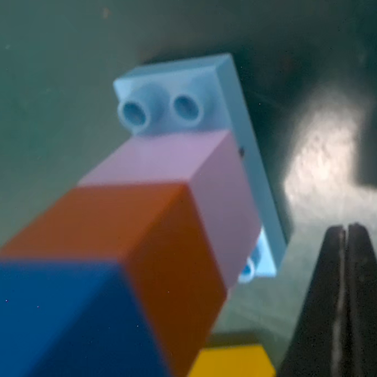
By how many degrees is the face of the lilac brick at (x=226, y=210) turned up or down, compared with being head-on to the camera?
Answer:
4 degrees up.
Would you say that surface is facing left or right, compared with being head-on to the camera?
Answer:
Right.
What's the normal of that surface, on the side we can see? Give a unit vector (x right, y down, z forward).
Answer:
x=0.80, y=-0.05, z=-0.60
